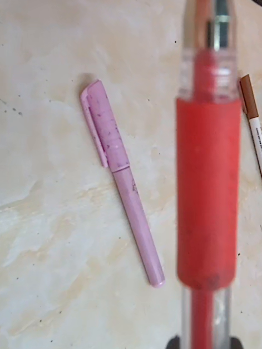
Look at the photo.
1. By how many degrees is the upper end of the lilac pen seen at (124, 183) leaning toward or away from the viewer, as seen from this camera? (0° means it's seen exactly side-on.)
Toward the viewer by 7 degrees.
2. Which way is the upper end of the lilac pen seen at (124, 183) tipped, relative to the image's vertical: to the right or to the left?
To the left.
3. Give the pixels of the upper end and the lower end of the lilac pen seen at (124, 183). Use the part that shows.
(88, 83) and (160, 285)
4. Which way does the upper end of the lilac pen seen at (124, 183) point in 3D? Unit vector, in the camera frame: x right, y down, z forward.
(-0.35, -0.93, -0.09)
